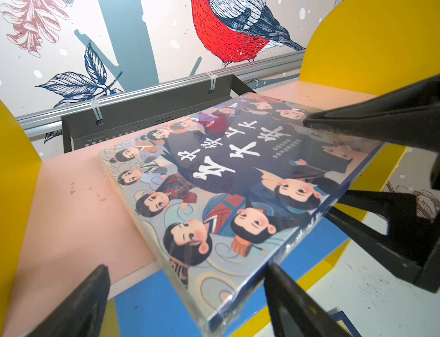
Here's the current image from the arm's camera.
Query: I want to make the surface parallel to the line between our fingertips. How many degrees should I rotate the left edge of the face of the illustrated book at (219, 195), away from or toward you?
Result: turn it toward me by 8 degrees
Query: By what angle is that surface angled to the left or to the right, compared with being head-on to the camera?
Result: left by 2 degrees
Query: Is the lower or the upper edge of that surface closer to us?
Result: lower
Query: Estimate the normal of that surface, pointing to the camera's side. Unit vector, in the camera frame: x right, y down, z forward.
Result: [-0.03, -0.82, -0.57]
